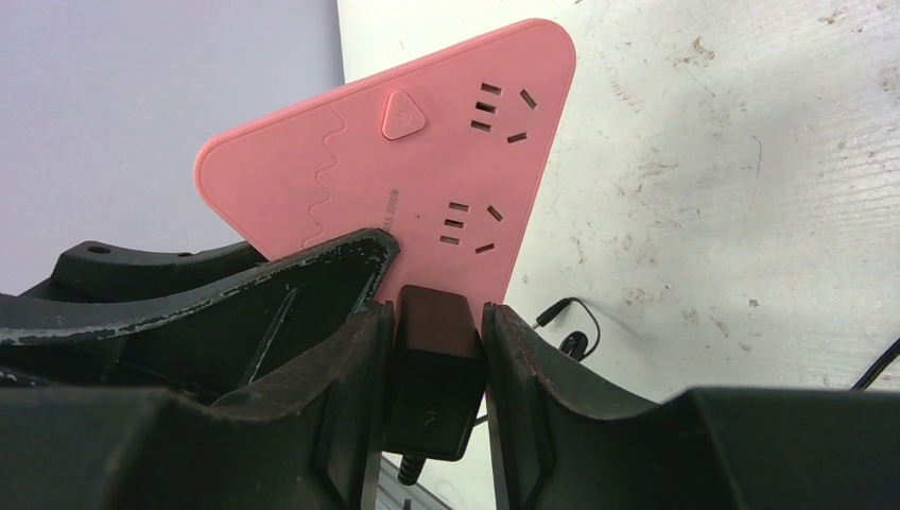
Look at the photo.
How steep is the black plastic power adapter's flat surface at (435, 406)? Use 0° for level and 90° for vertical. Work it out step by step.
Normal (right, down, forward): [0.10, 0.29, -0.95]
Up: [-0.86, 0.06, -0.51]
Result: 65 degrees.
